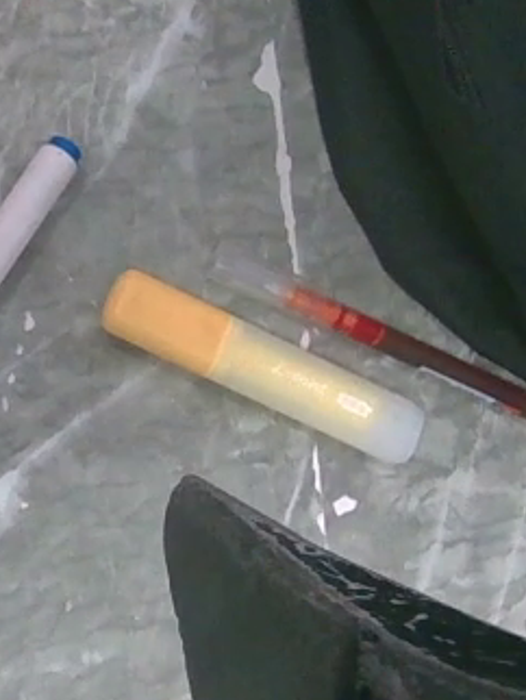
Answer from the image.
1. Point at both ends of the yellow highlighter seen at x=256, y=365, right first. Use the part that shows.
x=418, y=444 and x=109, y=293
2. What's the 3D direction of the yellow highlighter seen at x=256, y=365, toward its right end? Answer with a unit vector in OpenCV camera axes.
x=0.83, y=0.43, z=0.34
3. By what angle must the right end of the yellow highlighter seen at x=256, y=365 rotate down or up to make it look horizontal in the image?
Turn it 26° up
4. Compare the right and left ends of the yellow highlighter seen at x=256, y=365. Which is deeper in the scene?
Right
